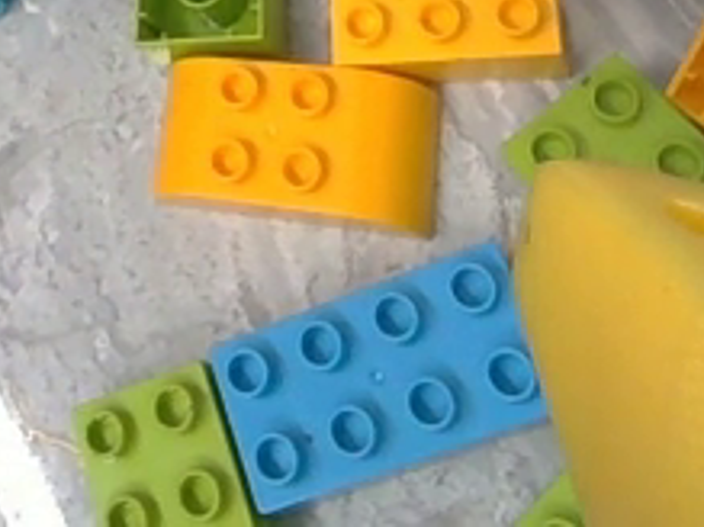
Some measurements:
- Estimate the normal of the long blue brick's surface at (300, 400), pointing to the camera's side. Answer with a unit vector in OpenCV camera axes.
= x=-0.22, y=-0.15, z=-0.96
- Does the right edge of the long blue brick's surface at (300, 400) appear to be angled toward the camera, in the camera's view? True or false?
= true
